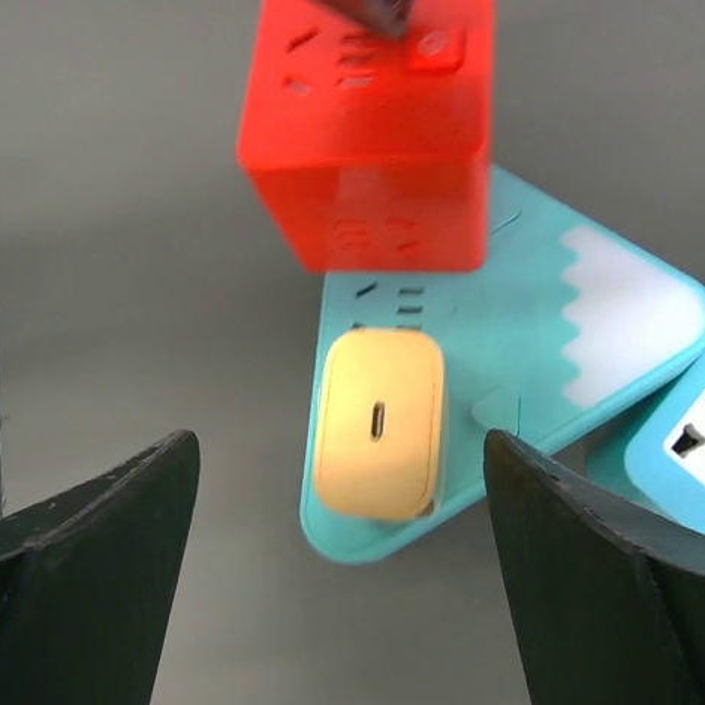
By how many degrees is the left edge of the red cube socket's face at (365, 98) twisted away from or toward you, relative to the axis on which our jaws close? away by 11 degrees
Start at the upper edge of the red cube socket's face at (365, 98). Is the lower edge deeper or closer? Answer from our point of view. closer
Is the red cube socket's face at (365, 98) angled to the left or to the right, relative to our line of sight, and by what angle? left by 11 degrees
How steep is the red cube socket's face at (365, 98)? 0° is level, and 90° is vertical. 8 degrees
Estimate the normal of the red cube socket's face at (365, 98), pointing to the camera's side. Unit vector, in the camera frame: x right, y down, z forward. [-0.17, -0.26, -0.95]
